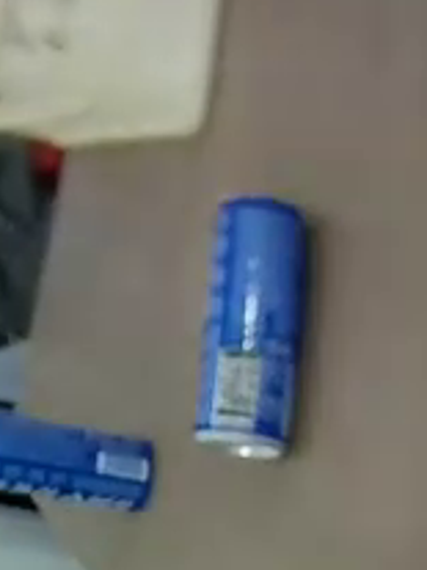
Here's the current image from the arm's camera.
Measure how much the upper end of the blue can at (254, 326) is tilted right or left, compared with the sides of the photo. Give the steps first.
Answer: Ends: upper (264, 198); lower (239, 455)
Result: 6 degrees right
